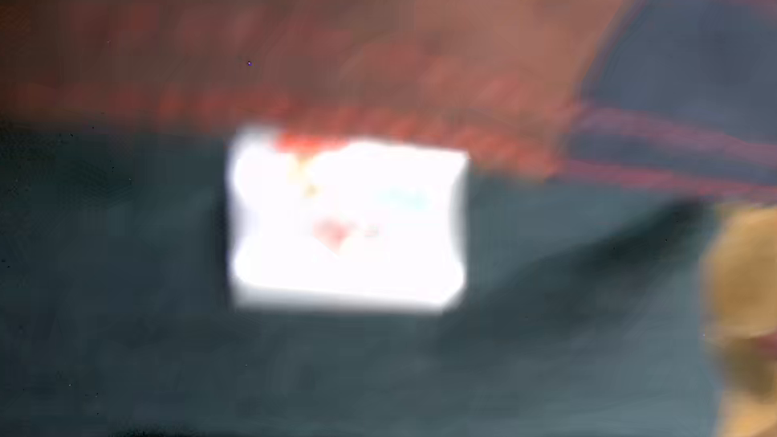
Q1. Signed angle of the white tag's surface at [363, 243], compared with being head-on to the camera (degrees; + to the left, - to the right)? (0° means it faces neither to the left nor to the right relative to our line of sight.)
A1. -2

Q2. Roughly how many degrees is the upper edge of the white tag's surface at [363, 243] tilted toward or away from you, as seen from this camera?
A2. 8° toward me

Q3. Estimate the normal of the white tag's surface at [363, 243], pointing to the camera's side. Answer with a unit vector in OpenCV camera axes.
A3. (0.07, 0.09, -0.99)

